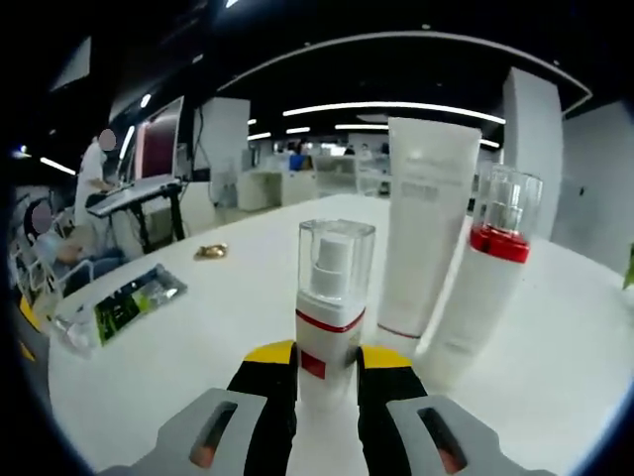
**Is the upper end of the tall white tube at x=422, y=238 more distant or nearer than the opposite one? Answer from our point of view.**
Nearer.

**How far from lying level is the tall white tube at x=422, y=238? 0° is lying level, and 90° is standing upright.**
87°.

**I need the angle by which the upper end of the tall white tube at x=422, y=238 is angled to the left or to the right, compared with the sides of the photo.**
To the right by 11°.

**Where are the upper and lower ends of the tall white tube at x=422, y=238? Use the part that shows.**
x=435, y=121 and x=390, y=352

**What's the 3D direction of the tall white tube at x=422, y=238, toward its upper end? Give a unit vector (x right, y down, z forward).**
[0.04, -0.95, -0.32]

